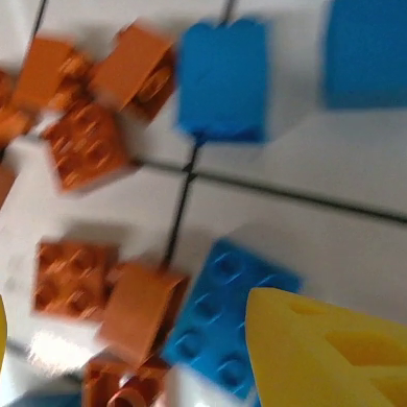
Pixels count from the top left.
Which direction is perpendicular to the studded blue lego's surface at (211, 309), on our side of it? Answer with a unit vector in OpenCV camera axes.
[-0.06, -0.12, -0.99]
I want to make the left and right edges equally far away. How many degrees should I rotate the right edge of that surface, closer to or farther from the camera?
turn it 3° farther from the camera
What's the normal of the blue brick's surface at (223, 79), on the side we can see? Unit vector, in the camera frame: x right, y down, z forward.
[-0.19, -0.06, -0.98]
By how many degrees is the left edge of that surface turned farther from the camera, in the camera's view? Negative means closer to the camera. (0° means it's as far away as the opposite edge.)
9
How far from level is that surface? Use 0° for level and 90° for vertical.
0°
